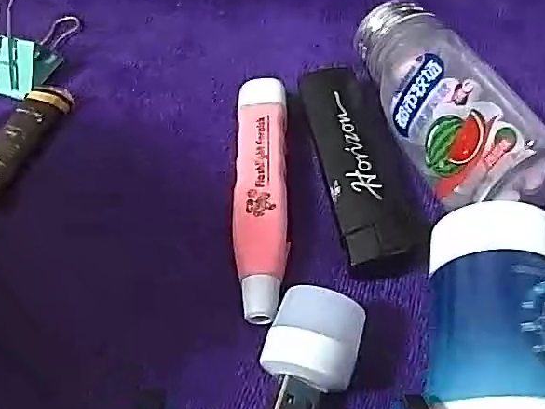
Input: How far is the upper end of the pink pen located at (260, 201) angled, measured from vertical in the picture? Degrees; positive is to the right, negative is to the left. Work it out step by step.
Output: Ends: upper (262, 77); lower (259, 324)
Result: 1
